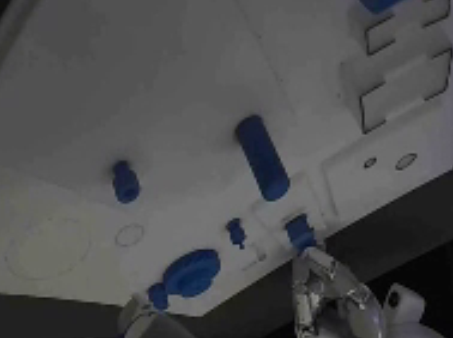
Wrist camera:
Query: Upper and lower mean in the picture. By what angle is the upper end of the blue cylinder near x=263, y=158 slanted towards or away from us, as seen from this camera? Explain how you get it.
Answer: Ends: upper x=244, y=120; lower x=280, y=196
Axis, lower to upper (right, down, forward): (-0.41, -0.79, 0.46)
Result: Away from us by 26°
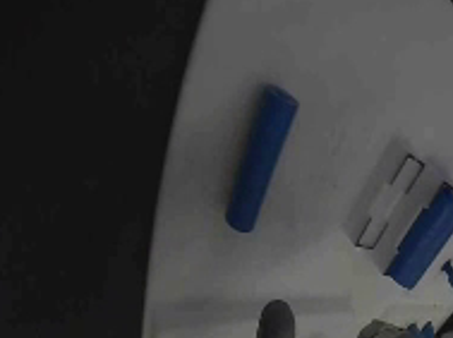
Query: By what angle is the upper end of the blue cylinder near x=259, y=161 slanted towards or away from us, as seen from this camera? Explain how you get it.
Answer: Ends: upper x=284, y=91; lower x=237, y=230
Axis, lower to upper (right, down, forward): (0.32, -0.90, -0.29)
Result: Towards us by 15°
